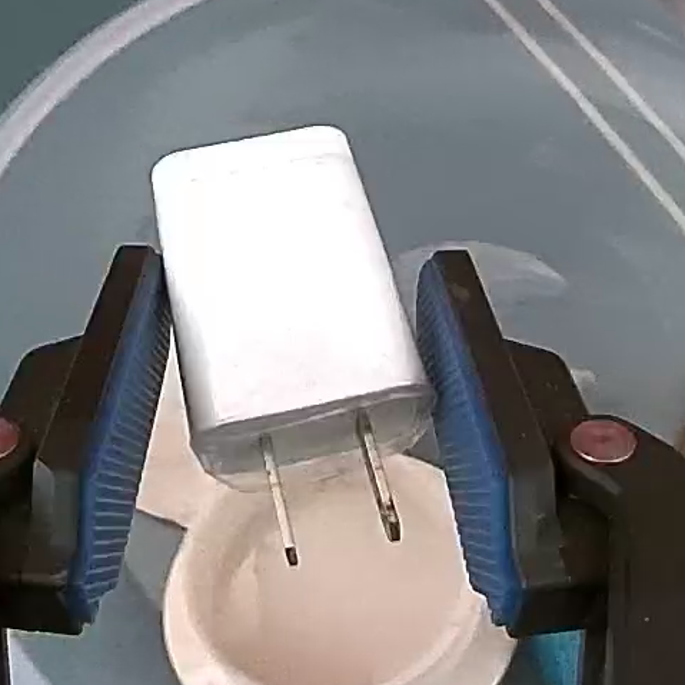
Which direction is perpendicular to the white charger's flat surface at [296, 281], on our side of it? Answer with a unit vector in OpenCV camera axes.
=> (0.01, -0.44, -0.90)
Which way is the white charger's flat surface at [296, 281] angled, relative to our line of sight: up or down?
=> Up
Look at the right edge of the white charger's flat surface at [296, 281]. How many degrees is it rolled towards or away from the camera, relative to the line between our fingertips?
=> 3° towards the camera
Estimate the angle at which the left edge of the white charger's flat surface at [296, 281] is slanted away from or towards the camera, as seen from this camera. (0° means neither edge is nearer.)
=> 2° away from the camera
